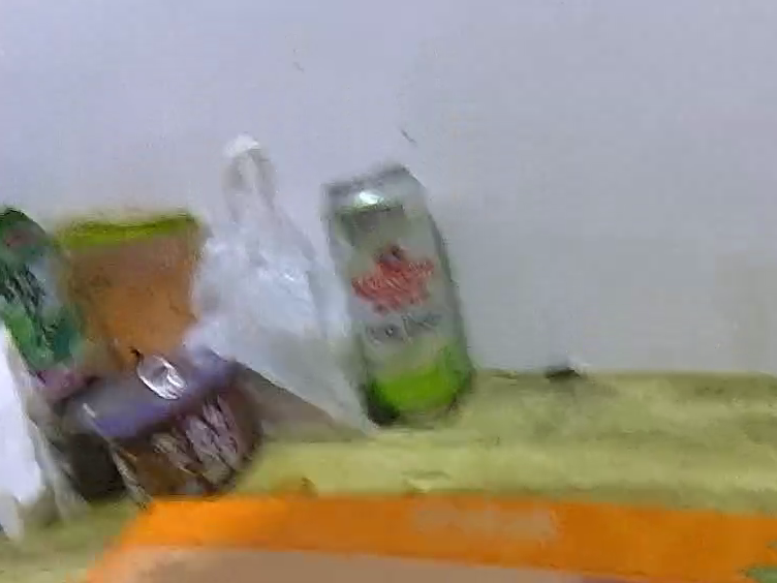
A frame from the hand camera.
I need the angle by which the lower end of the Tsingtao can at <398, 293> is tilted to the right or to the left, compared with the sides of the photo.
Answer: 15° right.
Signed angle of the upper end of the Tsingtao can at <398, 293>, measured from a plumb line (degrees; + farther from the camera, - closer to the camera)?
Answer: 2
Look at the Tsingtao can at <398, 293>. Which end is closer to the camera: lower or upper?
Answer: Upper.
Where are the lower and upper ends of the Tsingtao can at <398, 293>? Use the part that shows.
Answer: <430, 415> and <367, 172>
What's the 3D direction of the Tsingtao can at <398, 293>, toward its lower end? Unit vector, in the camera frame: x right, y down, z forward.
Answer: [0.26, 0.94, 0.24]
